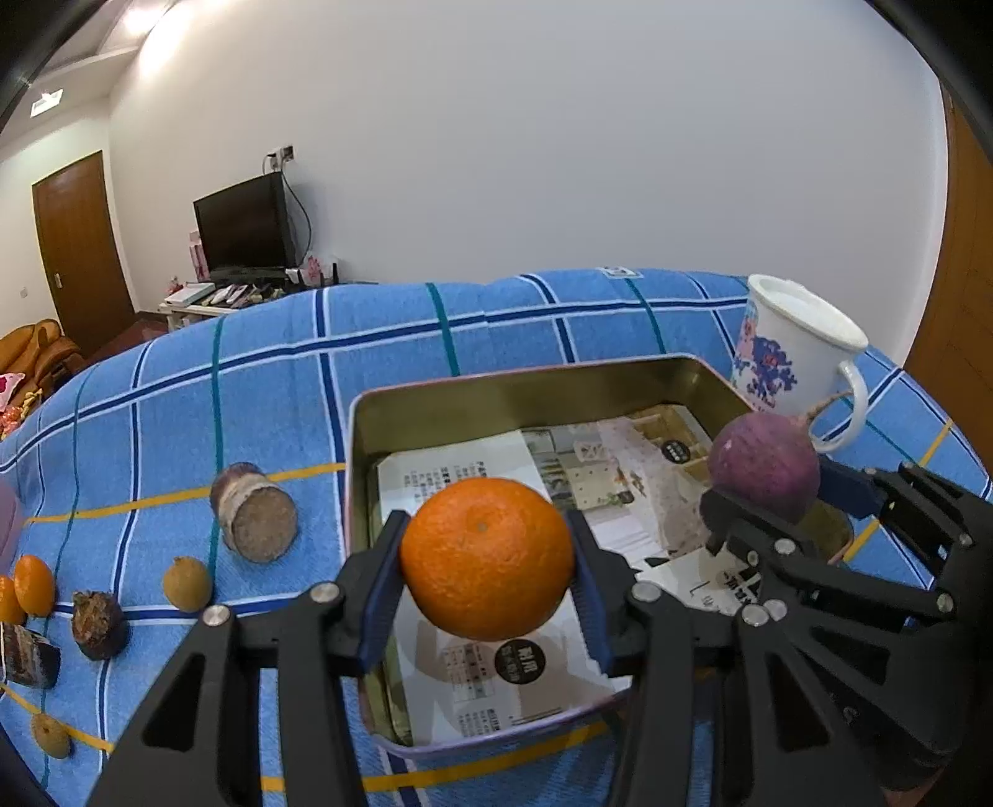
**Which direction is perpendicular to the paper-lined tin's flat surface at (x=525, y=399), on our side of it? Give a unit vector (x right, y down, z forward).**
[0.27, 0.63, -0.73]

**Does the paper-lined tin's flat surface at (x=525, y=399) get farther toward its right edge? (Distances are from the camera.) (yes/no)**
yes

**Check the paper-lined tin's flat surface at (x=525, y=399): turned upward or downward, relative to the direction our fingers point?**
down

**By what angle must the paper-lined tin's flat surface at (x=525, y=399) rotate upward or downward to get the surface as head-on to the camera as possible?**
turn it 41° up

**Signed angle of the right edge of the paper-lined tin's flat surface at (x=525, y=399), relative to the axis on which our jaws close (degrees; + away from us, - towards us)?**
14

